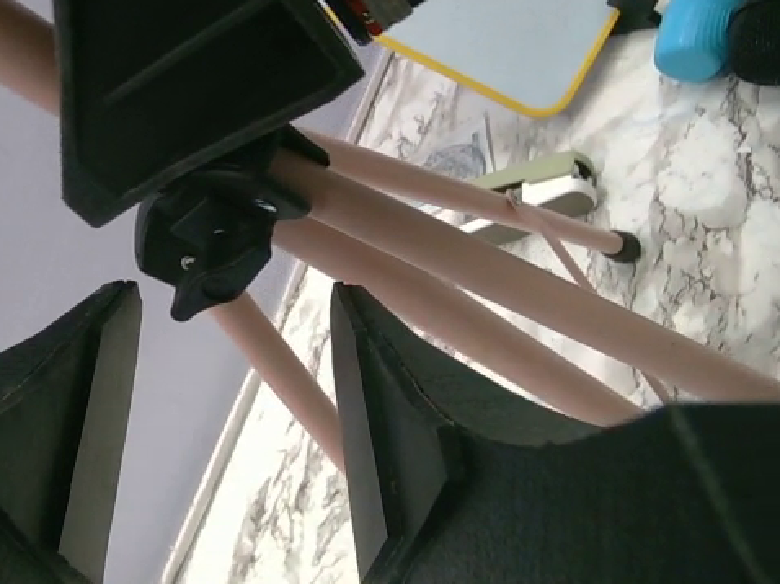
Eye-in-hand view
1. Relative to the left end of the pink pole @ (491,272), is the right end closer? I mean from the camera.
No.
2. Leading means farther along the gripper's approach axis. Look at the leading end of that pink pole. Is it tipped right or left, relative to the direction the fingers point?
Left.
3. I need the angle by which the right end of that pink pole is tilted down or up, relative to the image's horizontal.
Down by 25 degrees.
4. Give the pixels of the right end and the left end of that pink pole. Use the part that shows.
(775,407) and (271,168)
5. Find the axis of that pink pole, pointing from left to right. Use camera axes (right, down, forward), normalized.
(0.86, 0.40, 0.31)
